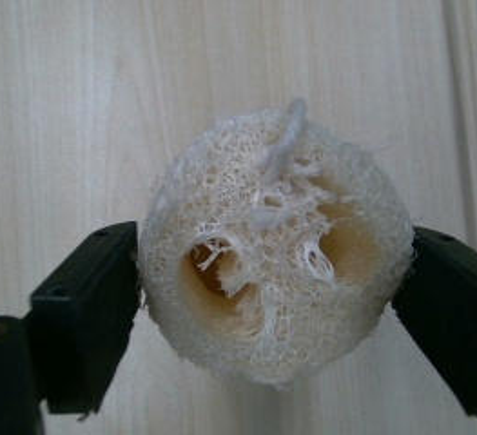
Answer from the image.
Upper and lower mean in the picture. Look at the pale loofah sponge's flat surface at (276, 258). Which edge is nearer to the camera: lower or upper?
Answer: Upper.
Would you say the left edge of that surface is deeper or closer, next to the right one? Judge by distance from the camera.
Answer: Closer.
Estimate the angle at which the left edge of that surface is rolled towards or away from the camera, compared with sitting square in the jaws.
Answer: Towards by 2°.
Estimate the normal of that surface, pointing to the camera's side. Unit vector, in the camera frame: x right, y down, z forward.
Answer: x=0.08, y=0.12, z=-0.99
